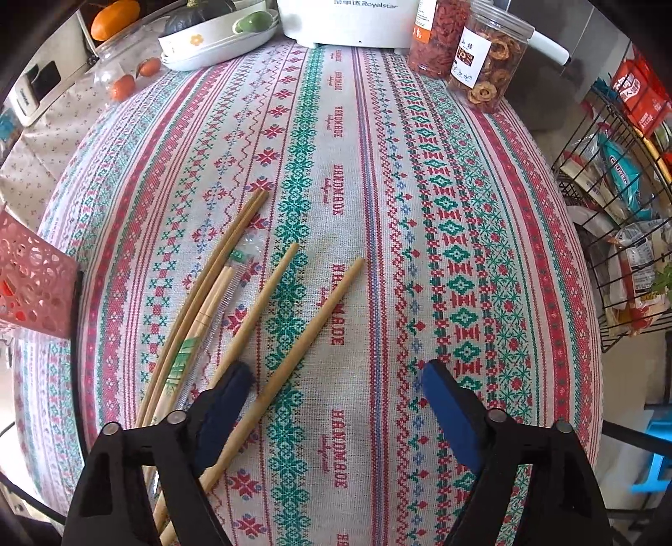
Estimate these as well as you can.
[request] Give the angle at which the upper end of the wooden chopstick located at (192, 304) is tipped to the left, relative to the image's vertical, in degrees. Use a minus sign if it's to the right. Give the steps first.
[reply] Ends: upper (264, 190); lower (141, 428)
Result: -27
